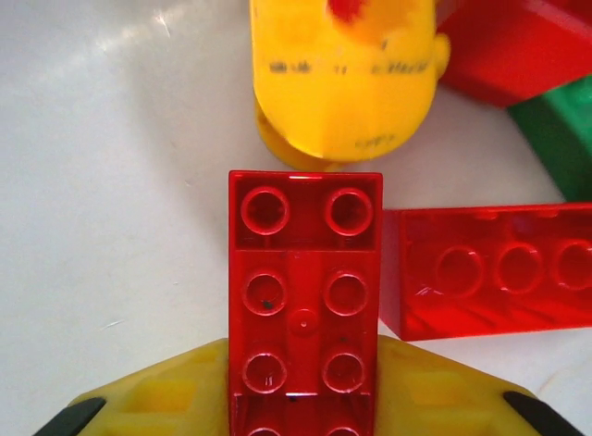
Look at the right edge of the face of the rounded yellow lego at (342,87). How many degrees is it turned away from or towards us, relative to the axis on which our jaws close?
6° away
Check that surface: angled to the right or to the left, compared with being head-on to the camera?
right
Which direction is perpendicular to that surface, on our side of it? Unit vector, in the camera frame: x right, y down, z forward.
(0.09, 0.06, -0.99)
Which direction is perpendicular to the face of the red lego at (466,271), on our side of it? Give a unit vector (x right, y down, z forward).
(0.11, -0.02, -0.99)
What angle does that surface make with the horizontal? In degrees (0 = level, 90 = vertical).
3°
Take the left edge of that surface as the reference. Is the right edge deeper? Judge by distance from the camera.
yes
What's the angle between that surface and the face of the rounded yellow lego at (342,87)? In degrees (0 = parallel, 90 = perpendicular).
4°
